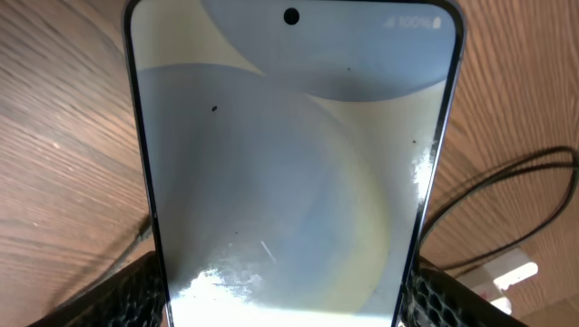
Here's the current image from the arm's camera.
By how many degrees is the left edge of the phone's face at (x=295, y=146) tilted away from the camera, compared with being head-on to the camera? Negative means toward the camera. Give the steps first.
Normal (right, down, forward): [-0.04, 0.32, -0.95]
Result: 1
